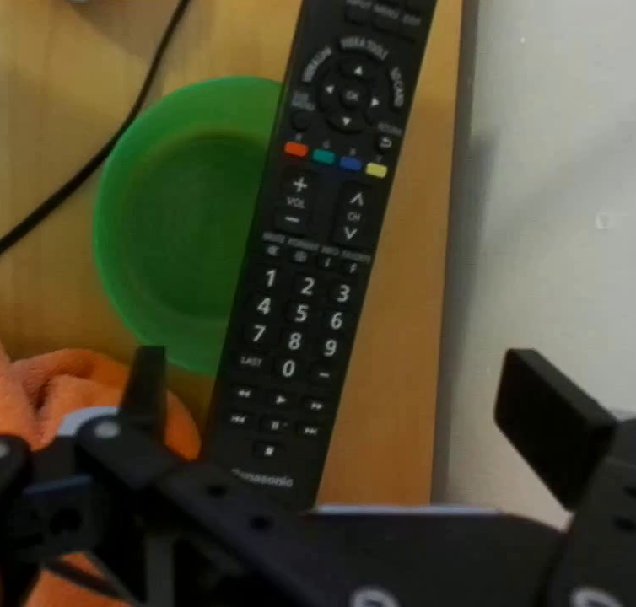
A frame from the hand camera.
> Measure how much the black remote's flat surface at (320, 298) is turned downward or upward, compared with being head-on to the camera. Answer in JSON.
{"direction": "down", "degrees": 7}
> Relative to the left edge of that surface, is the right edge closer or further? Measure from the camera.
Further
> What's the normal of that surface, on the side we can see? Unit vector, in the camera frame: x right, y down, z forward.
(0.36, 0.12, -0.92)
